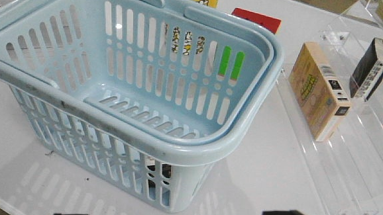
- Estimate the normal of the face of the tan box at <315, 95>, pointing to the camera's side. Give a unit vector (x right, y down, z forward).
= x=-0.99, y=0.00, z=-0.16
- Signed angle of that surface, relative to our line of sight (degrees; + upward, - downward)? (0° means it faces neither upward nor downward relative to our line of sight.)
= 4
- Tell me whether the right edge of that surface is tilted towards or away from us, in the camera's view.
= Towards
